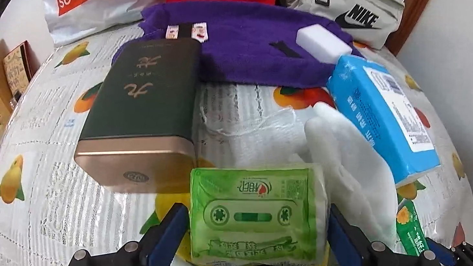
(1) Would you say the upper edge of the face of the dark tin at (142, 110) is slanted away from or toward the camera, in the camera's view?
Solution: Away from the camera
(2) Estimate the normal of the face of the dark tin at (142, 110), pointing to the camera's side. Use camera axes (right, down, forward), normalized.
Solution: [0.12, -0.57, -0.82]
